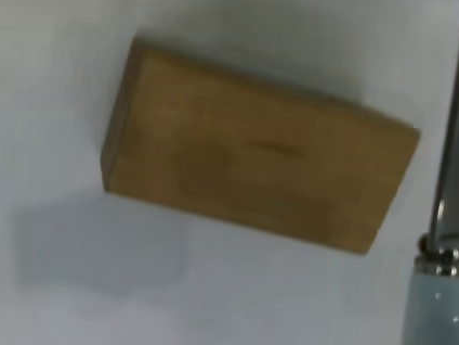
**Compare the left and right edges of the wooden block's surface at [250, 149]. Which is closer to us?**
left

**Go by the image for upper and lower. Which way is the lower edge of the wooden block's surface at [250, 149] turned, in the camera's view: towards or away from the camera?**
away

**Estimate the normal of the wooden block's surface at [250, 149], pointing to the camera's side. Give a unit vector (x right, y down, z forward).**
x=0.23, y=0.22, z=-0.95

